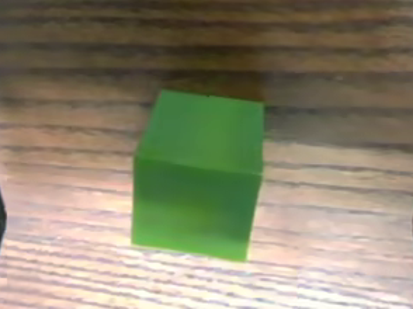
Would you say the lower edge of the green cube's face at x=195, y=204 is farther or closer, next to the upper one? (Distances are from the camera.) Farther.
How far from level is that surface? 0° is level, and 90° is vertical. 6 degrees.
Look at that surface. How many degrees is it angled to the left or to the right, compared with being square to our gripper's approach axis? 5 degrees to the left.
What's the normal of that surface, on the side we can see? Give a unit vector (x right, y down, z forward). (-0.10, 0.53, -0.84)
